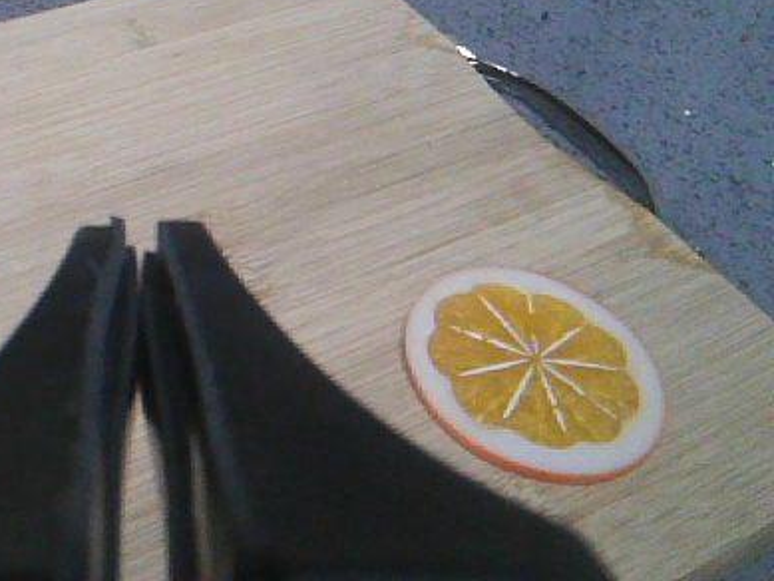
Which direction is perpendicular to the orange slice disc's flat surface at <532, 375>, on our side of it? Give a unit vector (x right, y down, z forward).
x=0.17, y=-0.61, z=-0.77
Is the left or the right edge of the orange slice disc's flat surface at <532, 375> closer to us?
left
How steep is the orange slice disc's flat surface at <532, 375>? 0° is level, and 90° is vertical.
3 degrees
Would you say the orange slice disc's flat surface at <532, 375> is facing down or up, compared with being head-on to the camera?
up
